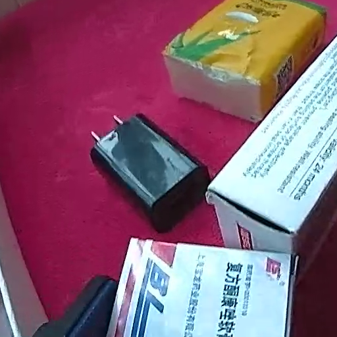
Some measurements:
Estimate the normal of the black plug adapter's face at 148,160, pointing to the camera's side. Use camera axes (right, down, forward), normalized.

x=-0.22, y=-0.59, z=-0.78

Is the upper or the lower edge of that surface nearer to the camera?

the lower edge

